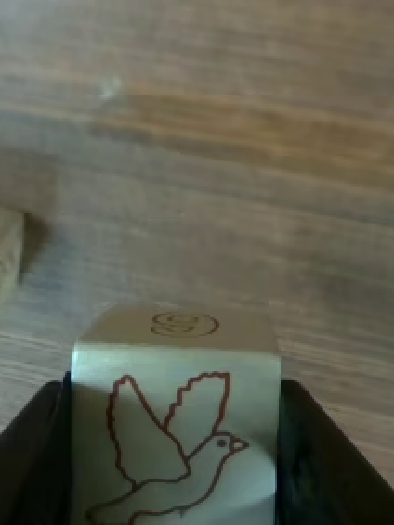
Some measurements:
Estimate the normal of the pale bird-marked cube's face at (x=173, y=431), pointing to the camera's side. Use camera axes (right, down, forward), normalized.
(0.01, 0.12, -0.99)

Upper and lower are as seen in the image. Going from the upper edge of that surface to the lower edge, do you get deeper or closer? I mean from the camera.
deeper

